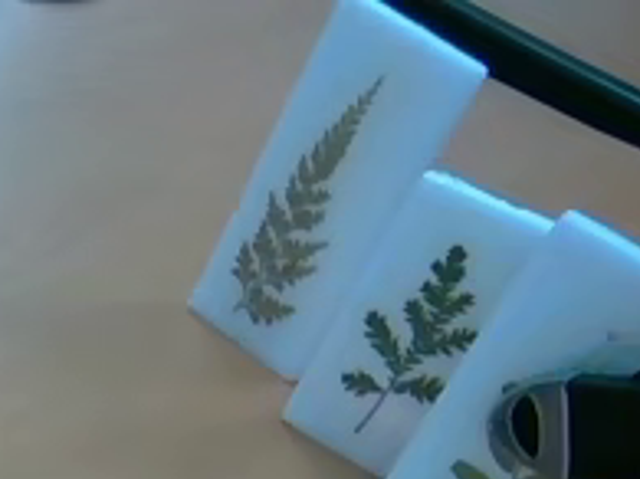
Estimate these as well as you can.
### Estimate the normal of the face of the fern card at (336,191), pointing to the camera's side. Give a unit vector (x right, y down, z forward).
x=-0.57, y=0.07, z=-0.82

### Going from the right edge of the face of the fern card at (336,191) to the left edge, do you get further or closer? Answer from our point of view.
Further

